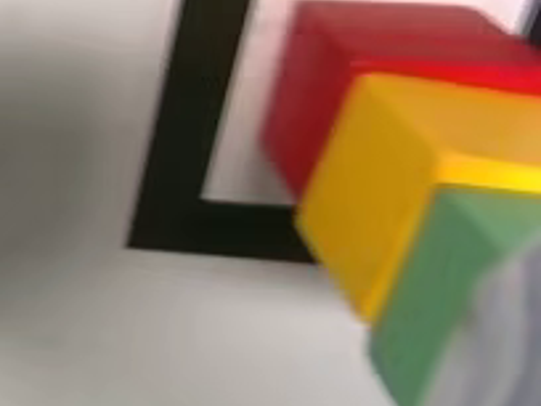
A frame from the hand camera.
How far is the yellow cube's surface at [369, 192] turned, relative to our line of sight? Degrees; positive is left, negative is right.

65

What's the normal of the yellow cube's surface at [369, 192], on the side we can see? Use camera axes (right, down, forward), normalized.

[-0.93, -0.07, -0.36]

